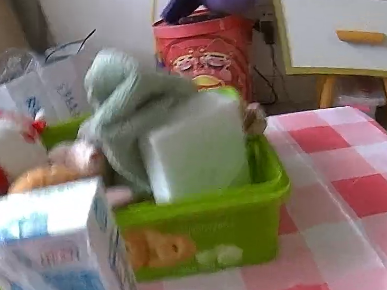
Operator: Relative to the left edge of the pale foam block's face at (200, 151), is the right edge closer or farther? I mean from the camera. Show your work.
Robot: Normal (right, down, forward): x=0.52, y=0.18, z=-0.83
Result: farther
